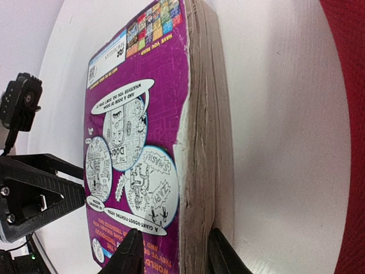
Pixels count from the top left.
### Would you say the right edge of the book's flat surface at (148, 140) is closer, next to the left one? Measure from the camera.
Yes.

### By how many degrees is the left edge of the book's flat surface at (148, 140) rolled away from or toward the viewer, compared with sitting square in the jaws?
Away by 40°.

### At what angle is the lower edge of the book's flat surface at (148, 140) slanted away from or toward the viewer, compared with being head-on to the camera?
Toward by 5°.

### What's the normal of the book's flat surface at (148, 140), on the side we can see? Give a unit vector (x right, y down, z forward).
(-0.63, -0.07, -0.77)

